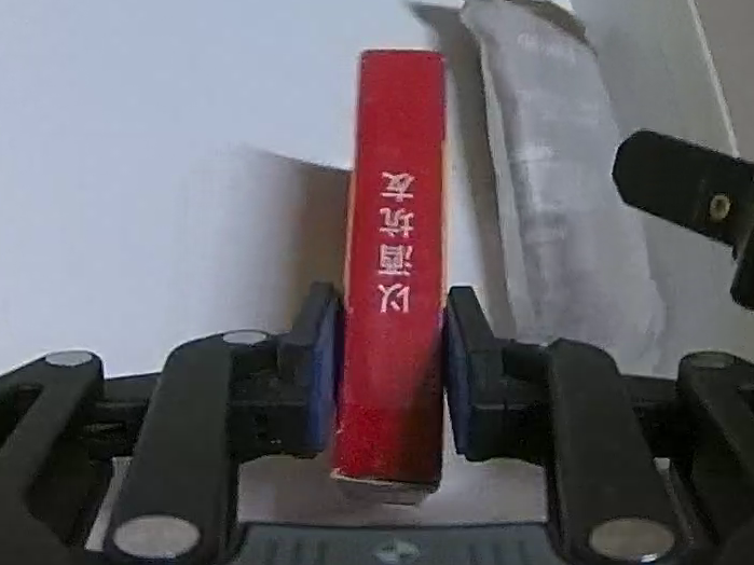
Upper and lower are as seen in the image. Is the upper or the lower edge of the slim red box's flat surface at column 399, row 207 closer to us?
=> the lower edge
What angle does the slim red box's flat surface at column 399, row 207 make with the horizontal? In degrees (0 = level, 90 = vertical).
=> 35 degrees
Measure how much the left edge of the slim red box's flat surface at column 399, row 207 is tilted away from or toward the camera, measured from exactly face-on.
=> 0 degrees
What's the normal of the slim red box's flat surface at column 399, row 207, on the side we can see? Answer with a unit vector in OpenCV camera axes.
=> [-0.03, -0.26, -0.97]
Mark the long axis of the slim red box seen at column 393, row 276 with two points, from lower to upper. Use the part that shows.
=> column 388, row 501 and column 398, row 51
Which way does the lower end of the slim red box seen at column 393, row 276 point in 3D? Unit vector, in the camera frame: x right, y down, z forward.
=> [-0.03, 0.97, -0.23]
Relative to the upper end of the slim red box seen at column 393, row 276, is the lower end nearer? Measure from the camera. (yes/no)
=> yes
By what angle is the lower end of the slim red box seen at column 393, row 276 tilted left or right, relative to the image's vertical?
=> left by 1 degree
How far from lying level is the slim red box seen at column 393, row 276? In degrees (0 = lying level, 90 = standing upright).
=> 0 degrees
